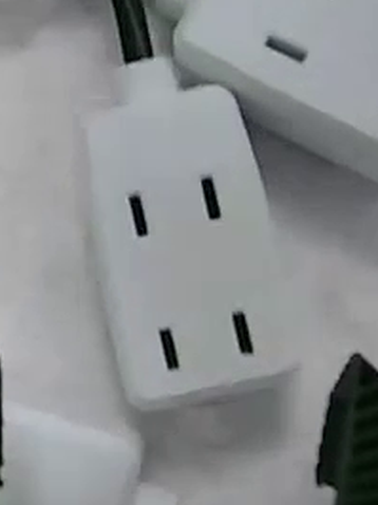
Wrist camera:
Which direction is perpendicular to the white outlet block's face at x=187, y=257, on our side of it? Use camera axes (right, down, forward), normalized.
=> x=0.06, y=0.03, z=-1.00
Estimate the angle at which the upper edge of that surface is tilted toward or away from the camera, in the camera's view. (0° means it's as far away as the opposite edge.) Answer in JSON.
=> {"direction": "toward", "degrees": 2}
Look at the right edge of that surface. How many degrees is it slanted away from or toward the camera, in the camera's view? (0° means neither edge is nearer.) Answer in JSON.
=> {"direction": "away", "degrees": 3}
